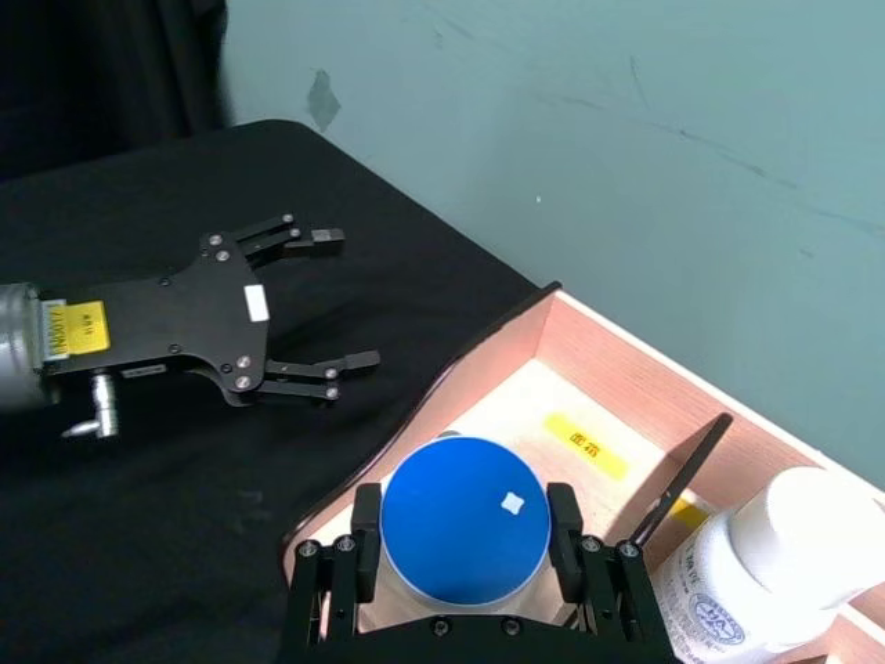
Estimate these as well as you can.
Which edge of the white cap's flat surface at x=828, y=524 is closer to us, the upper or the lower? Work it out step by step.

Normal (right, down, forward): (0.01, -0.64, -0.76)
Result: The lower edge

